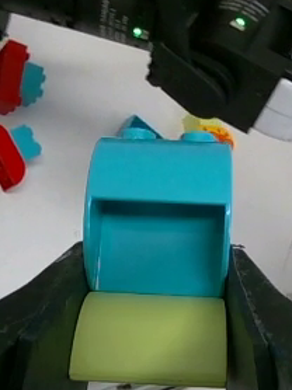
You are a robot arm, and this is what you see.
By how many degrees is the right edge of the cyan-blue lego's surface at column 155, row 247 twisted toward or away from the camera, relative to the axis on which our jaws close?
Toward by 3°
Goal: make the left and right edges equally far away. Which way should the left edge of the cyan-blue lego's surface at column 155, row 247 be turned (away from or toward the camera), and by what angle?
Turn it toward the camera by 5°
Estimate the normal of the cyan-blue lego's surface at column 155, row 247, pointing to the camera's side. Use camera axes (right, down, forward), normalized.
x=-0.11, y=-0.04, z=-0.99
